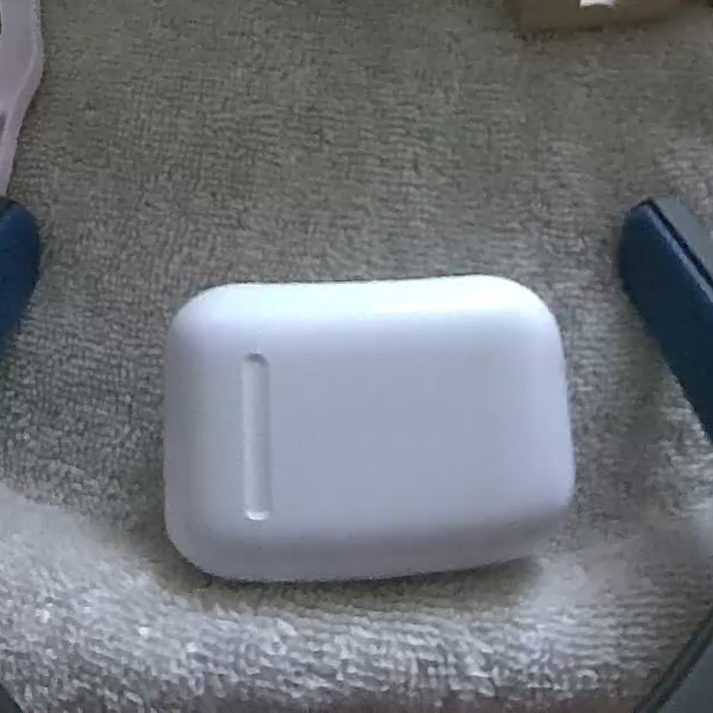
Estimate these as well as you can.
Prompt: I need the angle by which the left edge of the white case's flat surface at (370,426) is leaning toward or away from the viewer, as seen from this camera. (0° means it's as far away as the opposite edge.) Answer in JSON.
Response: {"direction": "toward", "degrees": 3}

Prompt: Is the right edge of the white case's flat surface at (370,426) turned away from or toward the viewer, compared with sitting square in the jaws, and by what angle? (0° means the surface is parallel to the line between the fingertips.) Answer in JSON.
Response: {"direction": "toward", "degrees": 1}

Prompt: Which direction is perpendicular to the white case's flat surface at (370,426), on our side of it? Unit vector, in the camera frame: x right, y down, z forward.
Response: (0.03, -0.09, -1.00)

